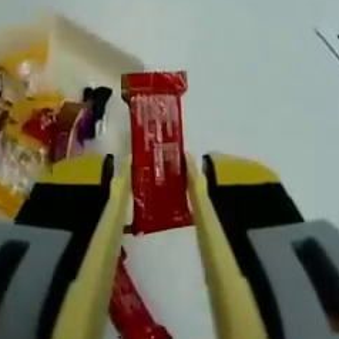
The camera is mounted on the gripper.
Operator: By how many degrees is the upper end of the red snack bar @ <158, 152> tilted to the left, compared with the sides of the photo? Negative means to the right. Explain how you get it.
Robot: Ends: upper <150, 72>; lower <166, 232>
Result: 6
